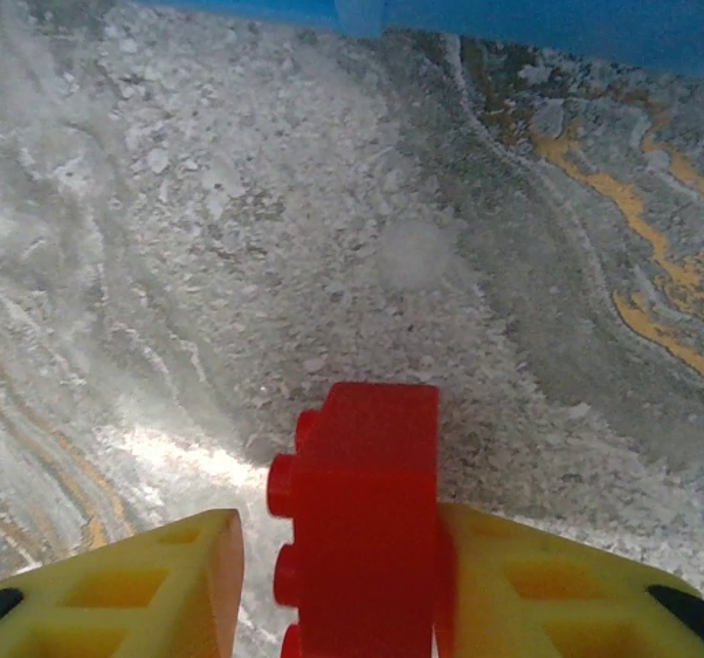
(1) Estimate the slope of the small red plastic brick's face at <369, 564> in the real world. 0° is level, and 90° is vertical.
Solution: 4 deg
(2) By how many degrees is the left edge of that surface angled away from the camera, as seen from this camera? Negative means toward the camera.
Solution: 5
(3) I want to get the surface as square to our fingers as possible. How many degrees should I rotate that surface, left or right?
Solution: Turn it right by 8 deg
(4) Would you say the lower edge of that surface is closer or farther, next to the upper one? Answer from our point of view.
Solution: Farther
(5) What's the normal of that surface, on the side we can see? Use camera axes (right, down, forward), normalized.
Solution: x=-0.09, y=0.30, z=-0.95
